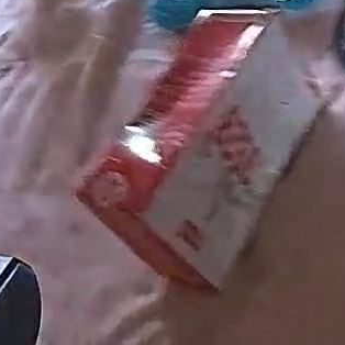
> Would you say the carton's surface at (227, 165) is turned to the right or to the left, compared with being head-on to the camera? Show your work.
Normal (right, down, forward): [0.62, 0.13, -0.77]
Result: to the right
